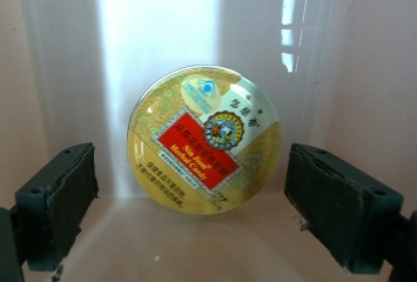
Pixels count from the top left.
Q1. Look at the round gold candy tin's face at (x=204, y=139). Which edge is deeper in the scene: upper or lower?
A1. the lower edge

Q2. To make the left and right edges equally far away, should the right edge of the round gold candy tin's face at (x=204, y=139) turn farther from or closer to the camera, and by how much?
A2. turn it closer to the camera by 9°

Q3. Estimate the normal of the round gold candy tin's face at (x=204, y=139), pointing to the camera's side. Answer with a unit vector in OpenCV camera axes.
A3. x=0.16, y=0.27, z=-0.95

